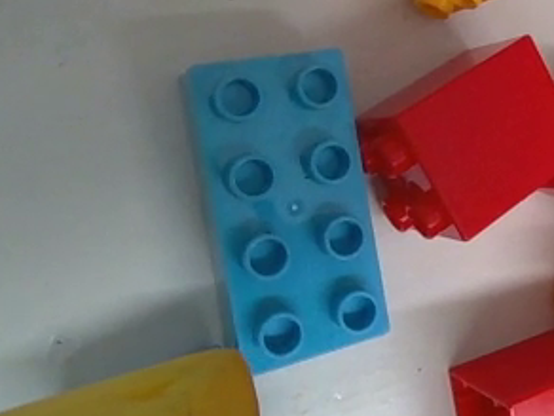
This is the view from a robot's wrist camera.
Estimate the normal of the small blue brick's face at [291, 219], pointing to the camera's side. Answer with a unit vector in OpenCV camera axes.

(0.21, 0.08, -0.97)

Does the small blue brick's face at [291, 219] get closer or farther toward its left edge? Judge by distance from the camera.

Closer.

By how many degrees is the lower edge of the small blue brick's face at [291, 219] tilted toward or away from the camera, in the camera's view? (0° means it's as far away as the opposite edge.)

Away by 5°.

